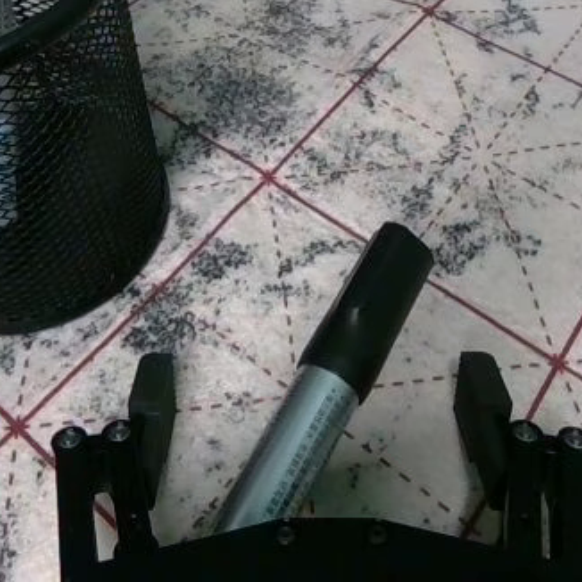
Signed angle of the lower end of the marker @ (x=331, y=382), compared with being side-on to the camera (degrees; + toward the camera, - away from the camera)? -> 19
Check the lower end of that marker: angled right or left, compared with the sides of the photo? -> Left.
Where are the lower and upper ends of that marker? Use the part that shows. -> (x=237, y=545) and (x=416, y=234)
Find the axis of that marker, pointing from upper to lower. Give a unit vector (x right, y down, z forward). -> (-0.52, 0.77, -0.37)
